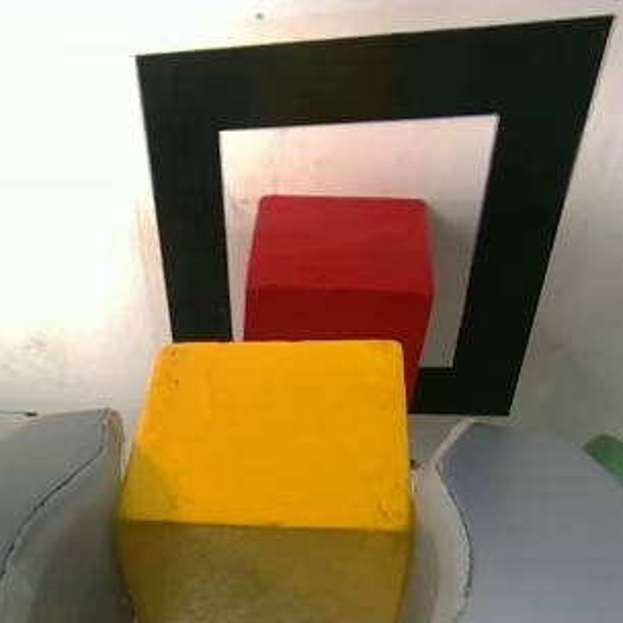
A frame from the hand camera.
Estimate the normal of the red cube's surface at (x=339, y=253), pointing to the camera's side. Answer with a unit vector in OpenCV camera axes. [0.08, -0.80, -0.59]
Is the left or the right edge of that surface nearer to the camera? The left edge
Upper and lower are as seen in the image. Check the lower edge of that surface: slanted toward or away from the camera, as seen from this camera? Toward the camera
